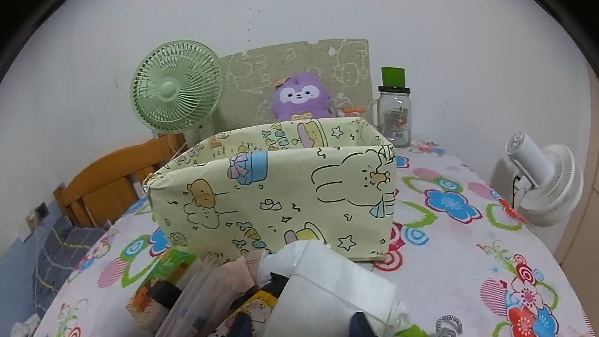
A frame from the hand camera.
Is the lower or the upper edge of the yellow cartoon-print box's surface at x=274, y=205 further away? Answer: The lower edge.
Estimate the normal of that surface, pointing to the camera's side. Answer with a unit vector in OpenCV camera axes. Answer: (-0.06, 0.37, -0.93)
